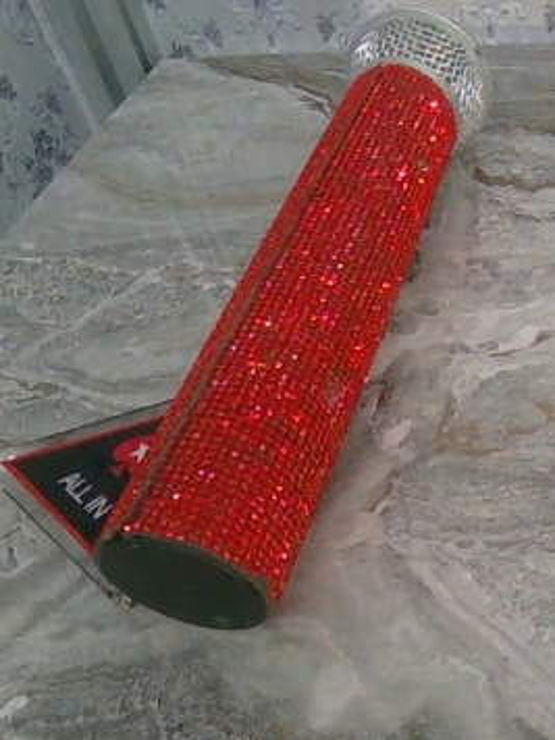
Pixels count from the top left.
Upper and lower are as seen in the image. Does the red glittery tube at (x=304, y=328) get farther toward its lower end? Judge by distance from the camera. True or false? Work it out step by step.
Ends: lower (x=171, y=616); upper (x=446, y=23)
Axis, upper to lower (right, down, forward): (-0.34, 0.71, -0.62)
Result: false

